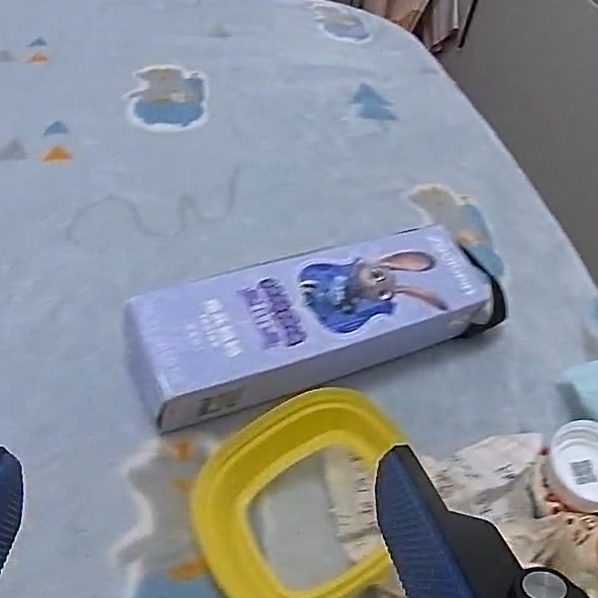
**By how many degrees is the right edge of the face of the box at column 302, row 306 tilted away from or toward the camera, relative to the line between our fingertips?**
Away by 7 degrees.

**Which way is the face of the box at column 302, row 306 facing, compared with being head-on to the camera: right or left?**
Right.

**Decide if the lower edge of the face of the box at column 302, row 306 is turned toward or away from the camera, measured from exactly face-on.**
Toward.

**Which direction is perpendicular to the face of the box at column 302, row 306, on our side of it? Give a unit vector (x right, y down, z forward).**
[0.26, -0.55, -0.79]

